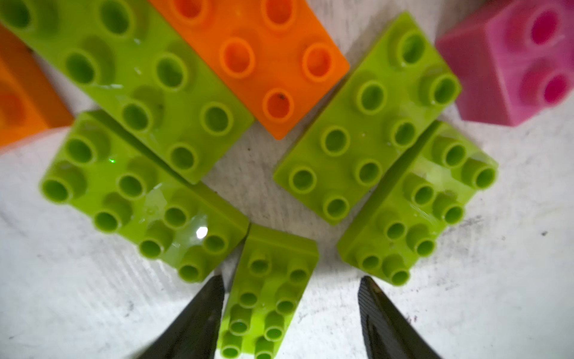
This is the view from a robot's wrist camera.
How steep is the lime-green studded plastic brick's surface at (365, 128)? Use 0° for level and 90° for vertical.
4°.

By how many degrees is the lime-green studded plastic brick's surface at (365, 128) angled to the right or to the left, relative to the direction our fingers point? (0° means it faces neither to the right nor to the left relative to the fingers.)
2° right.

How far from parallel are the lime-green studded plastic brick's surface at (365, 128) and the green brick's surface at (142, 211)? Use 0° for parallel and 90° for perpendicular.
3°.

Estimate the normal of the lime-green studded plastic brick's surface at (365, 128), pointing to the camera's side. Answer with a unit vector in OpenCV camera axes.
[0.02, 0.31, -0.95]

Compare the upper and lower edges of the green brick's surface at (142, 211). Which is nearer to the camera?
Upper.

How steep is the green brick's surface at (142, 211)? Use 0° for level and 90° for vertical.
1°.

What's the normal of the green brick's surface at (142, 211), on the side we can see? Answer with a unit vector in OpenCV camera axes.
[0.07, 0.31, -0.95]

